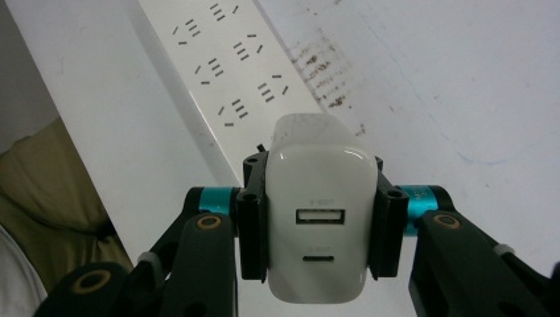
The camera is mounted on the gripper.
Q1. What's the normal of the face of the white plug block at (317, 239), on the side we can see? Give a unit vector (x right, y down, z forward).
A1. [-0.01, 0.29, -0.96]

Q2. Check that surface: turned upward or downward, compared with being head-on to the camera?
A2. downward

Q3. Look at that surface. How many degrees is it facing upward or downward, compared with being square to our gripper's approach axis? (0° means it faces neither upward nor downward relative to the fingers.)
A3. 1° upward

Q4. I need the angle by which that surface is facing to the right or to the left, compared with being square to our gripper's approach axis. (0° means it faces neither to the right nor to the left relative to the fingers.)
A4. 1° to the left

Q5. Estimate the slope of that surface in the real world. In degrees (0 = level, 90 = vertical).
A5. 22°

